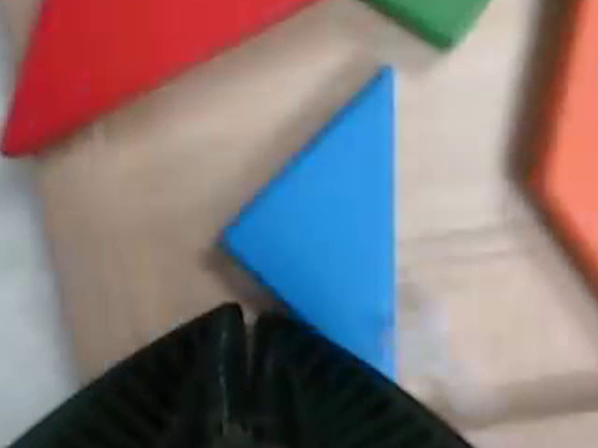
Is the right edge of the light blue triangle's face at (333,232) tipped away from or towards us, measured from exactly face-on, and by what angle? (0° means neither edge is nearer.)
0°.

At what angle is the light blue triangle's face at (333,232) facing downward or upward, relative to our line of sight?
Downward by 6°.

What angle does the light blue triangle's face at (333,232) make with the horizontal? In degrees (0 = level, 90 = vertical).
3°.

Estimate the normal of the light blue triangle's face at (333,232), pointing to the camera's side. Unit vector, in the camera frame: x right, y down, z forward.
(-0.03, 0.10, -0.99)

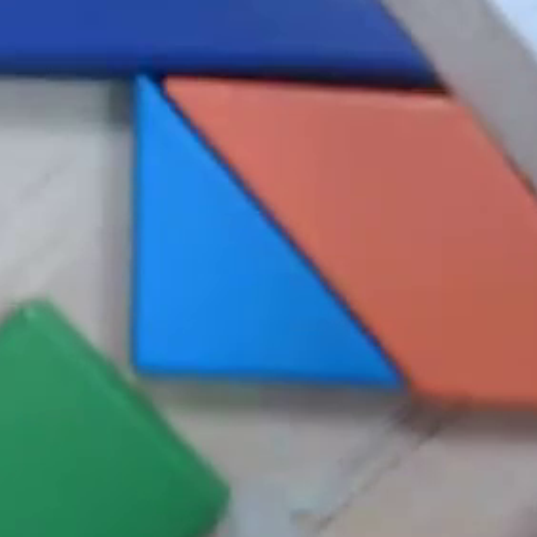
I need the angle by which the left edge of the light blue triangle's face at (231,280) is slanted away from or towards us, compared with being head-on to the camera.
Away from us by 3°.

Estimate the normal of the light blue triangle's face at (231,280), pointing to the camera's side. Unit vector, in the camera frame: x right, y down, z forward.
(-0.02, -0.03, -1.00)

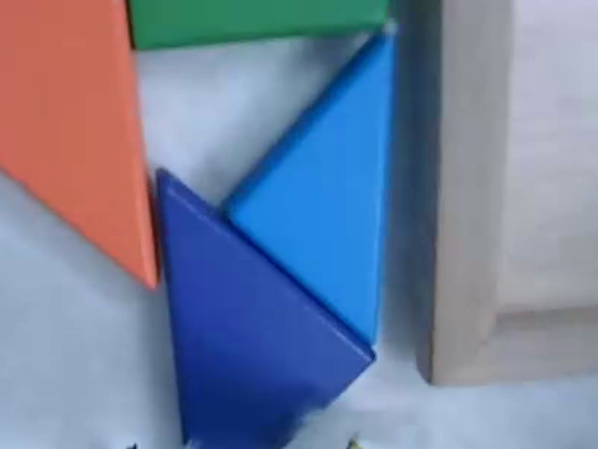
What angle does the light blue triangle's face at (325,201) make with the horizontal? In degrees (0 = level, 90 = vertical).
1°.

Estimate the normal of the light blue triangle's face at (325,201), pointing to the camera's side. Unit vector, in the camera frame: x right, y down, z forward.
(0.15, 0.22, -0.96)

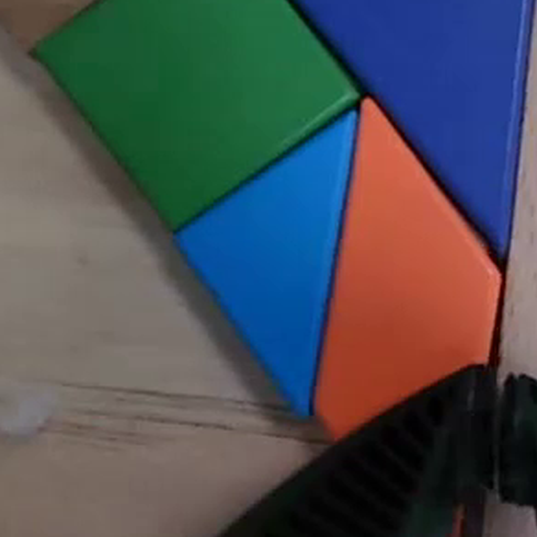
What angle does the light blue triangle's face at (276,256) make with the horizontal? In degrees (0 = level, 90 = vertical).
2°.

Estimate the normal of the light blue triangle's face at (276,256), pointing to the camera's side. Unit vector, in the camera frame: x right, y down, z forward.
(-0.24, -0.09, -0.97)

